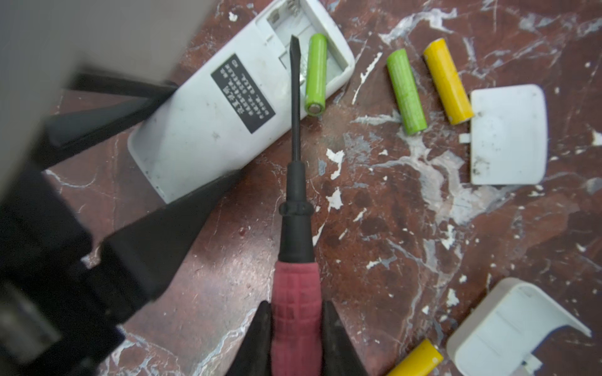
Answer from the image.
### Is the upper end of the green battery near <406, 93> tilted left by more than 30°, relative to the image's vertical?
No.

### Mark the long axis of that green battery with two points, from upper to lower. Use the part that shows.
<394, 51> and <417, 132>

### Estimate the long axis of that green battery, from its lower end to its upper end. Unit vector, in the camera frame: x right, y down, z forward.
(-0.27, -0.96, 0.04)

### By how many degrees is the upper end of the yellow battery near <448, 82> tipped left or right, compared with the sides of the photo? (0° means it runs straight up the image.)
20° left.

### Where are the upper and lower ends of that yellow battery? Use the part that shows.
<433, 41> and <462, 122>

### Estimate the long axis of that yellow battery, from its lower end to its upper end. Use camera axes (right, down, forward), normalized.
(-0.33, -0.94, 0.03)

